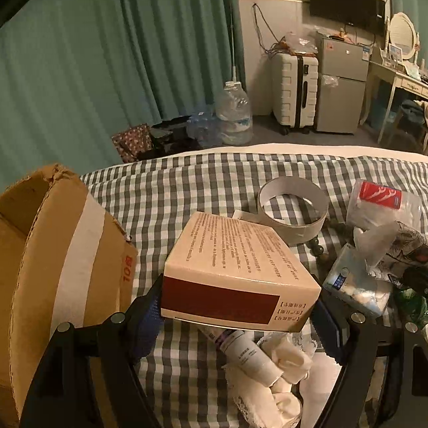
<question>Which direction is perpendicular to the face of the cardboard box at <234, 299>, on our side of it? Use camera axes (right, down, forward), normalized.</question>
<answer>[-0.05, 0.20, -0.98]</answer>
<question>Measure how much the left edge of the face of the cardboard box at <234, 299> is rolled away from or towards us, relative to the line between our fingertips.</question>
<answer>towards us by 3°</answer>
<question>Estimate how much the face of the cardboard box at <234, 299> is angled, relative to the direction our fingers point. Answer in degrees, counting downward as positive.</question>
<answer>-1</answer>
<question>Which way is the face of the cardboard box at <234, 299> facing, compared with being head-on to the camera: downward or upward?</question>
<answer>downward</answer>
